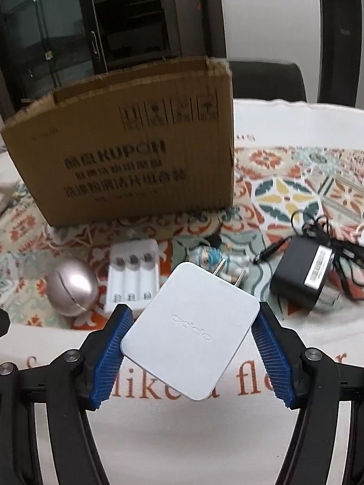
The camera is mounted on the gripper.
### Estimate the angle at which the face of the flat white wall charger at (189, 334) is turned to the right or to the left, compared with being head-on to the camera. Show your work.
Normal (right, down, forward): (0.01, -0.55, -0.83)
Result: right by 2 degrees

